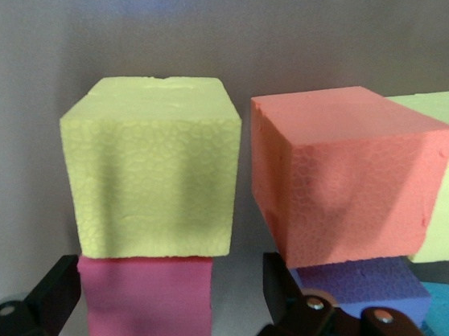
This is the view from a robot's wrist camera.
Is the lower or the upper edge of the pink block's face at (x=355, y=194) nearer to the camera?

The upper edge

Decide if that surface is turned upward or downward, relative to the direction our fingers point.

Downward

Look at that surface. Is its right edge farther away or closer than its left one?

Farther away

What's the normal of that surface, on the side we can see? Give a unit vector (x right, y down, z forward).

x=0.12, y=0.48, z=-0.87

